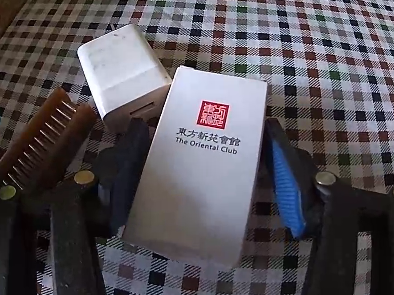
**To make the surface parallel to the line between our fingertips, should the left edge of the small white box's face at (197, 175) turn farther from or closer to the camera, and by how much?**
turn it 1° closer to the camera

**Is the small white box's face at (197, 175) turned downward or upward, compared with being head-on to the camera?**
up

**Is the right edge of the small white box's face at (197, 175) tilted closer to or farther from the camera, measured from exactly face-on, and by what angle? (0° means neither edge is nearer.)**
2° closer

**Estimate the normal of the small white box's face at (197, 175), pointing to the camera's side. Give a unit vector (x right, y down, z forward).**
x=-0.04, y=-0.29, z=-0.96

